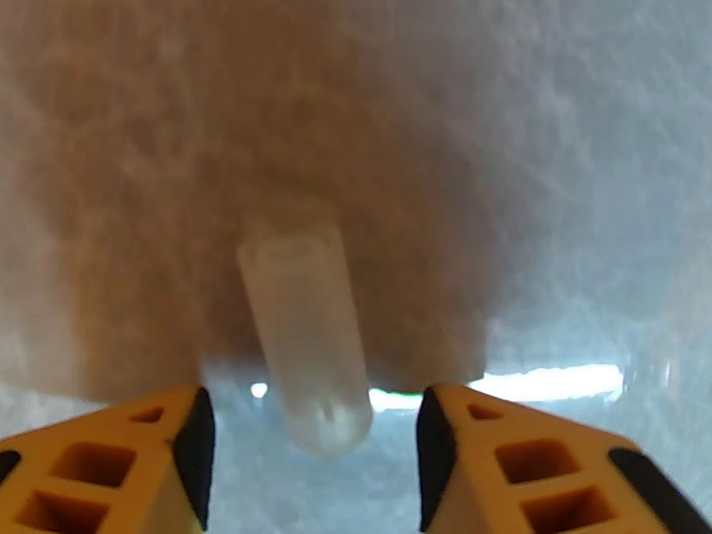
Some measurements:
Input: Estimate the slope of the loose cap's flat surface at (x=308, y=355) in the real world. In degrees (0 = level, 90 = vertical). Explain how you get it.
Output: Normal (right, down, forward): (0.03, 0.44, -0.90)
Up: (0.12, 0.43, -0.90)
Result: 5°
